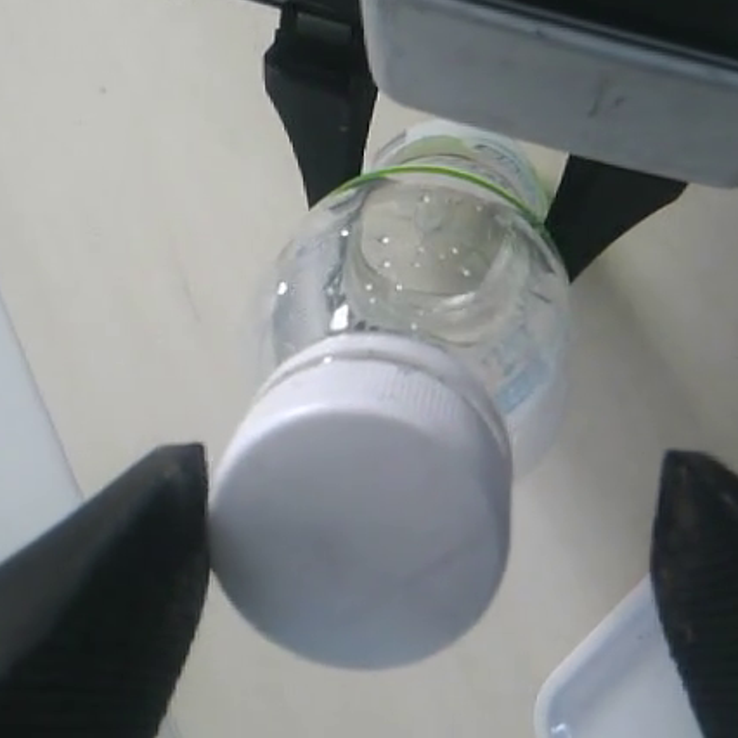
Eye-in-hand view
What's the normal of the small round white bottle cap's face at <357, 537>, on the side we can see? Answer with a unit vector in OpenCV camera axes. (-0.17, 0.35, -0.92)
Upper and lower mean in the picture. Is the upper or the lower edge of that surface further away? lower
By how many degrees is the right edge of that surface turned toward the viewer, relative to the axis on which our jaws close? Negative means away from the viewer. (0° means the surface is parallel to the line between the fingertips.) 6
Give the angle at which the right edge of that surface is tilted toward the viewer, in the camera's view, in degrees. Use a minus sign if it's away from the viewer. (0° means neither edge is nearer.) 12
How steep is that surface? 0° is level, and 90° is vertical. 27°
